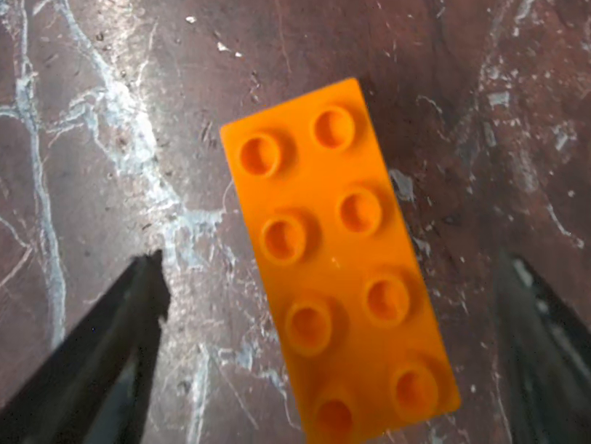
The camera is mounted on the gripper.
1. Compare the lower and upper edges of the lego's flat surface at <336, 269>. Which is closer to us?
upper
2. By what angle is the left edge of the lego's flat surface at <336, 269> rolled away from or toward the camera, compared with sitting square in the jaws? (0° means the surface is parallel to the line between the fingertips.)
away by 3°
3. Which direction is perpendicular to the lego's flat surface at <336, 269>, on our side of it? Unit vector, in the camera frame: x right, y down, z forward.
(-0.11, 0.20, -0.97)
